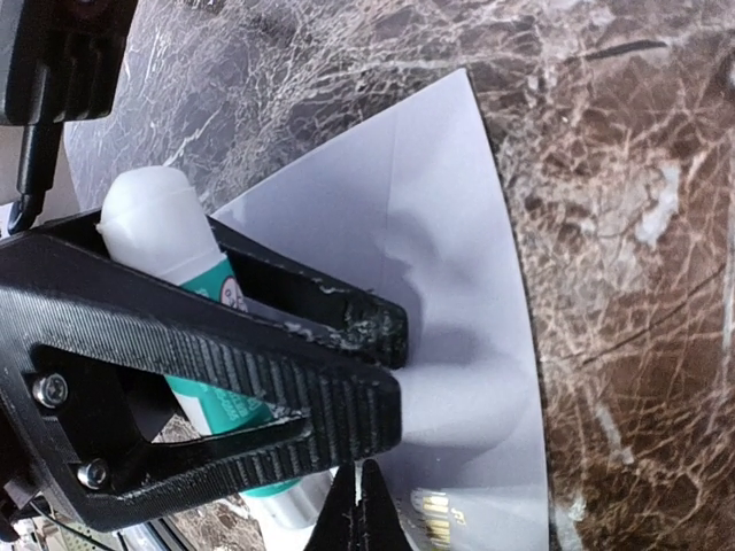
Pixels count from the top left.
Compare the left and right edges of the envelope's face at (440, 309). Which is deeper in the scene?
Left
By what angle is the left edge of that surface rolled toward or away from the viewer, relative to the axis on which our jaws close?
40° away
